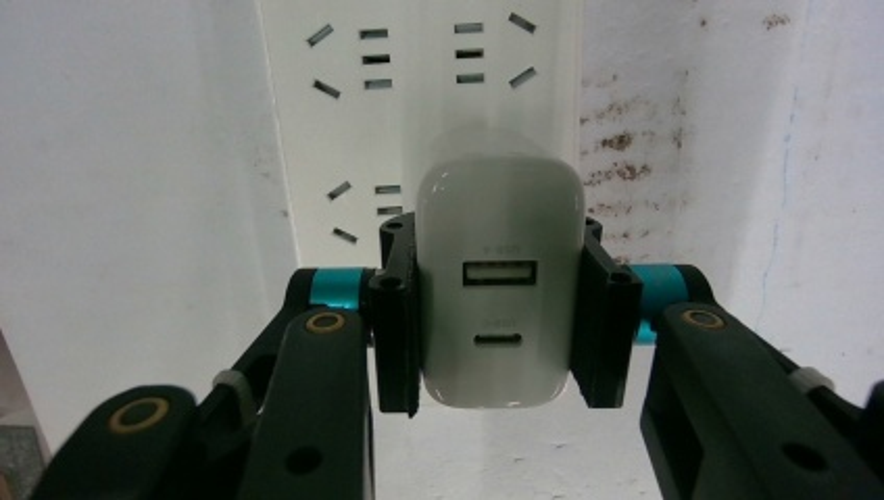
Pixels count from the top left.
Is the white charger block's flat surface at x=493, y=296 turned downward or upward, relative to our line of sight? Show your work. Normal (right, down, forward): (0.03, 0.29, -0.96)
Result: down
